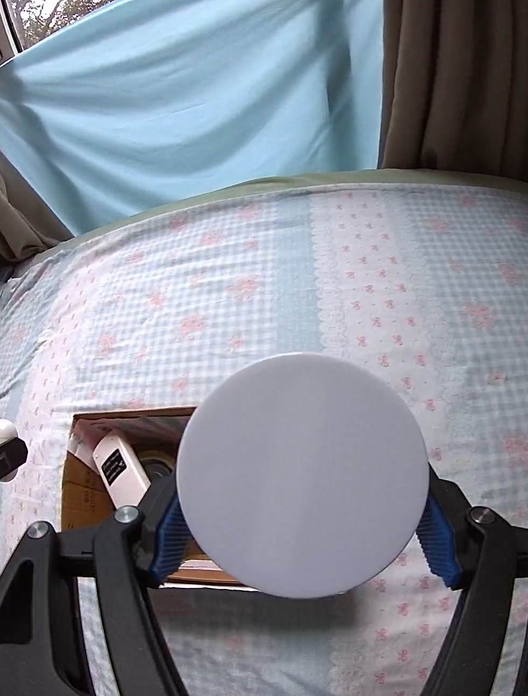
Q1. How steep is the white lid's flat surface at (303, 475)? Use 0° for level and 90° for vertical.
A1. 10°

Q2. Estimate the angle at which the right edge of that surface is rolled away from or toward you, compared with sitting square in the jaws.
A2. toward by 2°

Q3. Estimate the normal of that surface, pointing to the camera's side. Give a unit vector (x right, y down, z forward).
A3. x=-0.14, y=-0.39, z=-0.91

